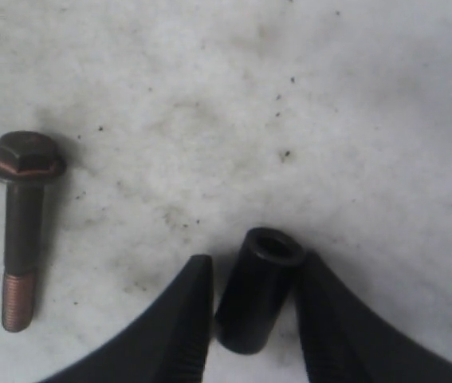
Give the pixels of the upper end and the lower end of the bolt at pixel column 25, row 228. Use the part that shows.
column 32, row 131 and column 18, row 331
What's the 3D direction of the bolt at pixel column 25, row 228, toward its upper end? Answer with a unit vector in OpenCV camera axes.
(0.28, -0.82, -0.50)
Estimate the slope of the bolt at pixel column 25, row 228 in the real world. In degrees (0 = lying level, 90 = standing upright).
6 deg
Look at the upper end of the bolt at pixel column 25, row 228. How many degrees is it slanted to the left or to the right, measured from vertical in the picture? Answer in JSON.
{"direction": "right", "degrees": 4}
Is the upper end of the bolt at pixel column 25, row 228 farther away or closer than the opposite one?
closer
